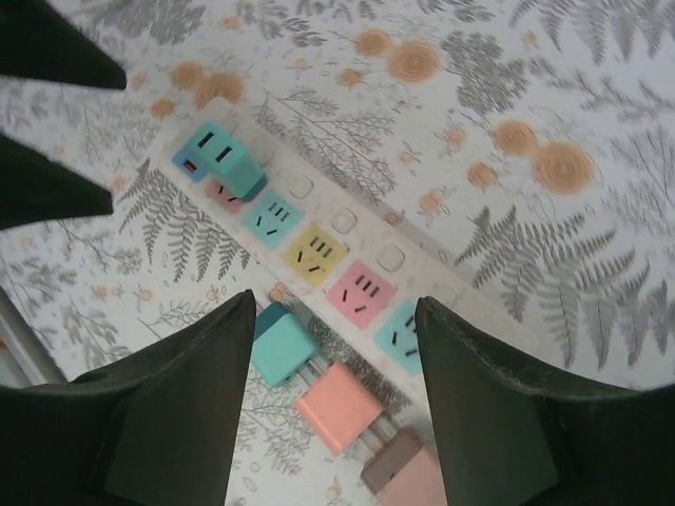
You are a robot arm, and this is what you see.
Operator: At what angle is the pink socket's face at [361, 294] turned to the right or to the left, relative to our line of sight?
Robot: left by 7 deg
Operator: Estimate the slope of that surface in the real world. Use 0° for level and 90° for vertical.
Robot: 0 deg
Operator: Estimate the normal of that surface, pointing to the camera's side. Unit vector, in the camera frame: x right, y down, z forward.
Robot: x=-0.18, y=-0.27, z=-0.95
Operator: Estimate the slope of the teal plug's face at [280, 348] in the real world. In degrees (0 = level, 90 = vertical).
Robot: 4 deg
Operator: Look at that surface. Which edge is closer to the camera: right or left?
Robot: right
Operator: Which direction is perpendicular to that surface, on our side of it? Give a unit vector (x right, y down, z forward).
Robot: x=-0.12, y=-0.22, z=-0.97
